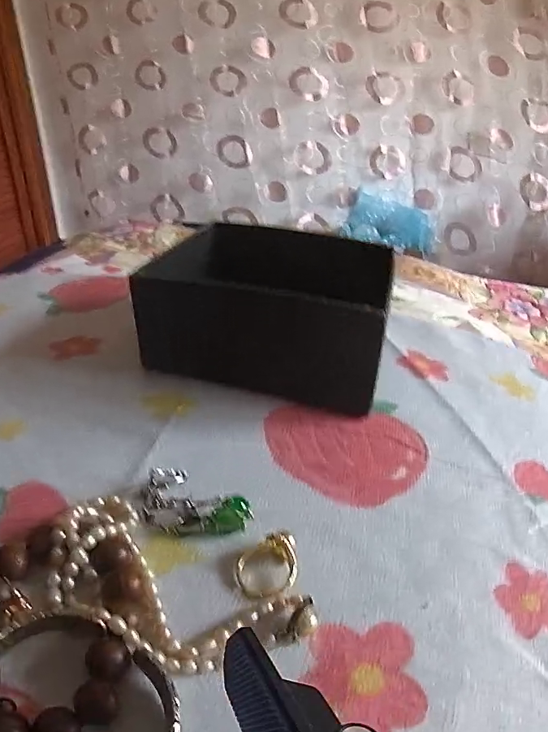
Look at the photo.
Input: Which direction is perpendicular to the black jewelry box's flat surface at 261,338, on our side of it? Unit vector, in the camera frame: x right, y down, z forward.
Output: [-0.27, 0.46, -0.84]
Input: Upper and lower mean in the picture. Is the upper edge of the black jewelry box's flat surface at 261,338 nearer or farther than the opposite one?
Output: nearer
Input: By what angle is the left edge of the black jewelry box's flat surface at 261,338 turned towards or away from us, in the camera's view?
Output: 18 deg away from us
